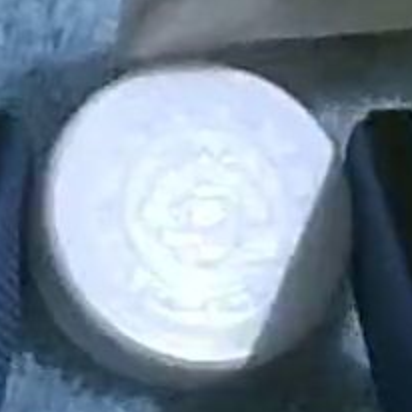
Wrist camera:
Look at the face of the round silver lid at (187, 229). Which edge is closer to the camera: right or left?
Left
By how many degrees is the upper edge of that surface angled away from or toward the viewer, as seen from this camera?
10° away
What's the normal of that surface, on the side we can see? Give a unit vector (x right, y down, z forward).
x=0.21, y=-0.18, z=-0.96
